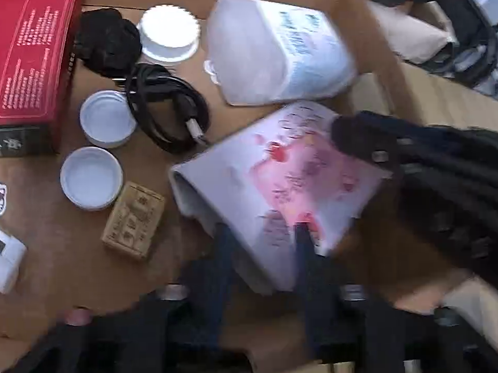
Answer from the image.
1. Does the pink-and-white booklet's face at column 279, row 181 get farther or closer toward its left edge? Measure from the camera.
Closer
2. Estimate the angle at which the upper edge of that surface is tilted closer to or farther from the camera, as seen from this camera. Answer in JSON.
{"direction": "farther", "degrees": 34}
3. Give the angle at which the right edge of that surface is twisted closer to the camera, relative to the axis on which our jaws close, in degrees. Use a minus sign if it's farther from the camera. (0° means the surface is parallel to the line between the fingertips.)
-18
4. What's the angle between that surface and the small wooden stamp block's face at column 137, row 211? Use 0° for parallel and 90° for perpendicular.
13 deg
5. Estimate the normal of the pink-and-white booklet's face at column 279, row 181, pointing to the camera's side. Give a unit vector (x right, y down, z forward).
x=0.30, y=-0.50, z=-0.81
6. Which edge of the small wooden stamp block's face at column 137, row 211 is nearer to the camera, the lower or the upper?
Lower
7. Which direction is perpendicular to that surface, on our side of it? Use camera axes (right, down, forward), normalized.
x=0.40, y=-0.31, z=-0.86
